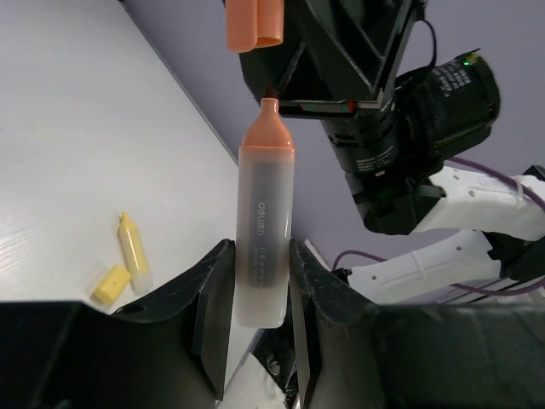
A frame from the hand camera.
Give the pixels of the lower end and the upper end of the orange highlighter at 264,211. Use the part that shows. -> 259,328 and 269,95
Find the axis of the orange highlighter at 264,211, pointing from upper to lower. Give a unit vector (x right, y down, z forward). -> x=-0.04, y=1.00, z=0.08
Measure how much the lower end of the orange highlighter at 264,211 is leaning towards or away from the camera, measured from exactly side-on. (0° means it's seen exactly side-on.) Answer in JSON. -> {"direction": "away", "degrees": 7}
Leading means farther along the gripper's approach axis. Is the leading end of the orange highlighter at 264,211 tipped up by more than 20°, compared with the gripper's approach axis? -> yes
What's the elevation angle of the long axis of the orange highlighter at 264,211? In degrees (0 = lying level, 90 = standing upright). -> 35°
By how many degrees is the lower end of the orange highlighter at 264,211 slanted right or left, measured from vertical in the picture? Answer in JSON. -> {"direction": "left", "degrees": 2}
